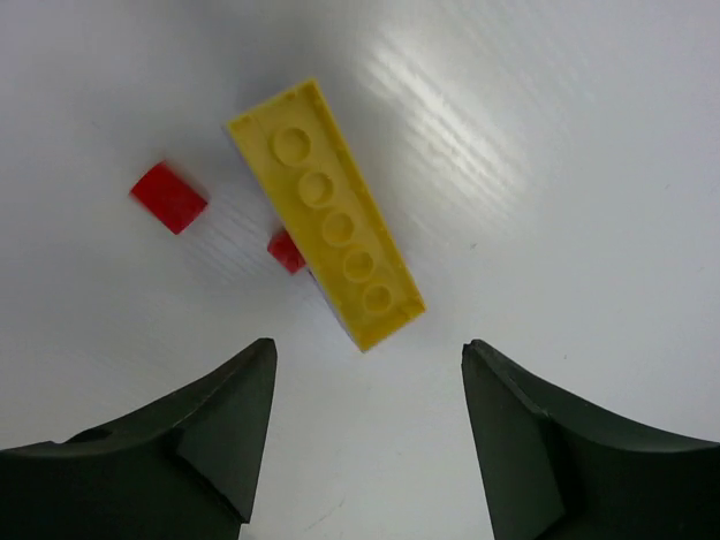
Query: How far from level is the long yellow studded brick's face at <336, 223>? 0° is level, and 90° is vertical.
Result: 6 deg
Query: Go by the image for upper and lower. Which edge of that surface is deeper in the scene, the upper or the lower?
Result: lower
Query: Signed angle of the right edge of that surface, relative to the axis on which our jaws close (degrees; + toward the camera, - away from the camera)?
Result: -10
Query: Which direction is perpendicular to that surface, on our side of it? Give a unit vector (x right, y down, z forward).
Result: x=0.15, y=0.38, z=-0.91
